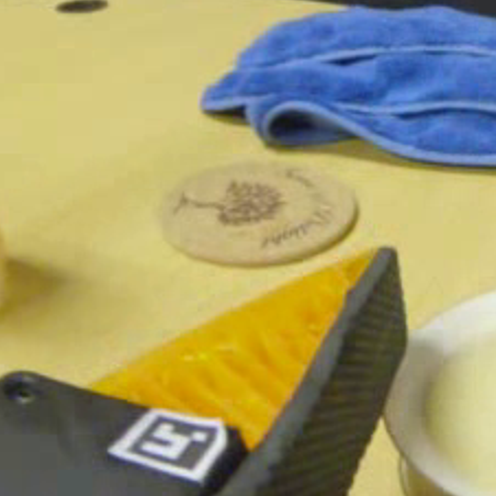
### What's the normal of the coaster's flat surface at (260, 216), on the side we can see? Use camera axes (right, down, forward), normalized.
(-0.17, -0.81, -0.57)

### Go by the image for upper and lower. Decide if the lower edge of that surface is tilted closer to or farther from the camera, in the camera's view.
closer to the camera

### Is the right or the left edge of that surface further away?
the left edge

